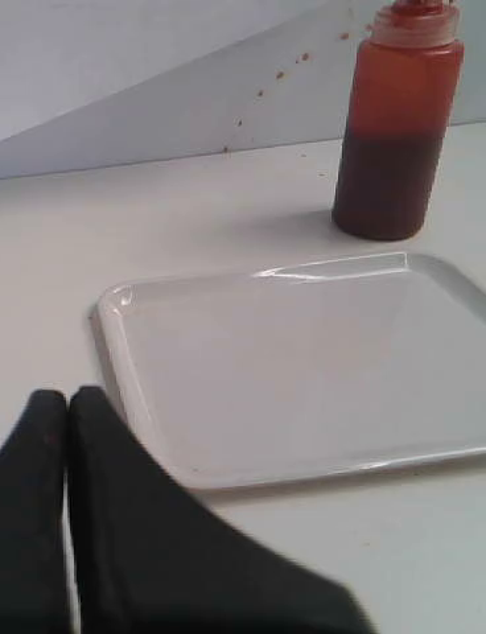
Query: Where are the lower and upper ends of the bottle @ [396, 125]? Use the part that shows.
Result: [373, 239] and [422, 0]
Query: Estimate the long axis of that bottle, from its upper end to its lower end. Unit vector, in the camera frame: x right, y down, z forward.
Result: [-0.09, 0.84, 0.54]
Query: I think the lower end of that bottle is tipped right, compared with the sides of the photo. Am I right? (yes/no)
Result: no
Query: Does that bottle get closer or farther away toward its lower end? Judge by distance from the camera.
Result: farther away
